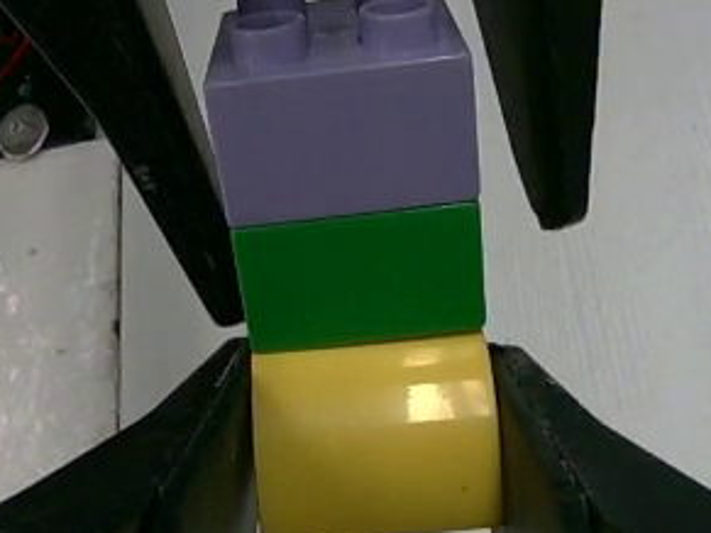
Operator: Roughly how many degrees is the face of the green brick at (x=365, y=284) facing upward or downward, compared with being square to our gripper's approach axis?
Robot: Upward by 24°
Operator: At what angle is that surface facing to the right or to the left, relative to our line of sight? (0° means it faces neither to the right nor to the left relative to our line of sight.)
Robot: To the right by 3°
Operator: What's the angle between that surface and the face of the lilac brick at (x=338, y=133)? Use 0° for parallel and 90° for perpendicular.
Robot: 3°
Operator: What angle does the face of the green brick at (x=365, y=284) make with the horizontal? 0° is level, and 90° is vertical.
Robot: 47°
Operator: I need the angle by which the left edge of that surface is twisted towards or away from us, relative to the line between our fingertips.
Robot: Towards us by 4°
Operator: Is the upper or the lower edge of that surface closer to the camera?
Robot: The upper edge
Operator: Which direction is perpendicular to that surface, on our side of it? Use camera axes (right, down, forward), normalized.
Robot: x=0.04, y=0.45, z=-0.89
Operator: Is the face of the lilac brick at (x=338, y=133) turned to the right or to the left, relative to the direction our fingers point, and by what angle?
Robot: To the right by 5°
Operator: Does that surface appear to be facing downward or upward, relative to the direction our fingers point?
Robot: Upward
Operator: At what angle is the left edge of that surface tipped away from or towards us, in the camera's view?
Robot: Towards us by 2°
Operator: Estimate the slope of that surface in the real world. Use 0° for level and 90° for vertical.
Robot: 50°
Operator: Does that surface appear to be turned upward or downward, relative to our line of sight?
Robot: Downward
